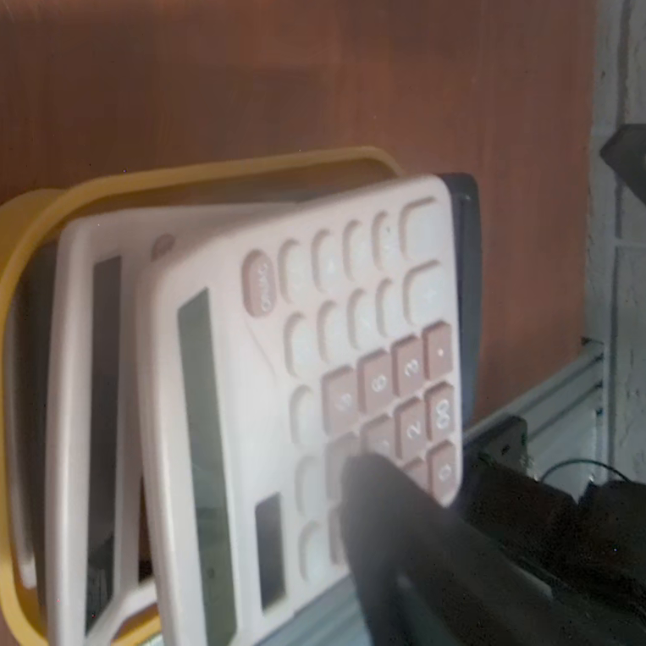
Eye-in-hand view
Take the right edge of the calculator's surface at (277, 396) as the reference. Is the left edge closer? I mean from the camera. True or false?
true

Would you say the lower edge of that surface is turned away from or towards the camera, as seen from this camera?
away

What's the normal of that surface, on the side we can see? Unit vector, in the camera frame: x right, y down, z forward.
(0.80, 0.20, -0.57)

